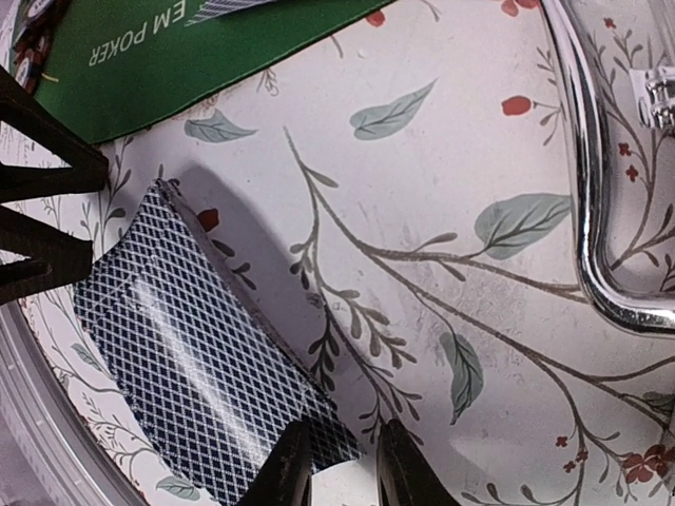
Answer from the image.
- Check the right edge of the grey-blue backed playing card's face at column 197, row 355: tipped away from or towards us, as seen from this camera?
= Towards
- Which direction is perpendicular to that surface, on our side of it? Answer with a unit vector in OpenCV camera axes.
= (-0.11, -0.07, -0.99)
